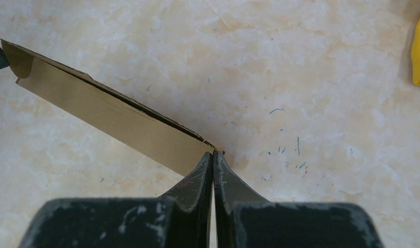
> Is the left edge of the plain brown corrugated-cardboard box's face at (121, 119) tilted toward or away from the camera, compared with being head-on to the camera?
away from the camera
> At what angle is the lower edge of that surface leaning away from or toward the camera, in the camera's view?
3 degrees toward the camera
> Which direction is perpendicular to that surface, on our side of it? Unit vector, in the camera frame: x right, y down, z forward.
(-0.27, -0.02, -0.96)
